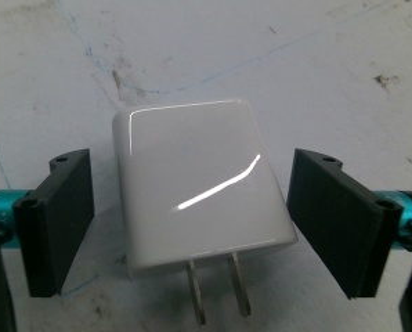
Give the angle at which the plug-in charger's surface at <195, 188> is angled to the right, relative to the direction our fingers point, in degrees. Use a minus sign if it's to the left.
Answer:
1
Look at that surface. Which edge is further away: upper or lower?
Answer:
the upper edge
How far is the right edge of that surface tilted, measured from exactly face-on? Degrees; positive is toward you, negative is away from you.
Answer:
-7
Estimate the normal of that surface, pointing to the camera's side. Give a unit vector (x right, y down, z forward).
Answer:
[0.14, -0.43, -0.89]
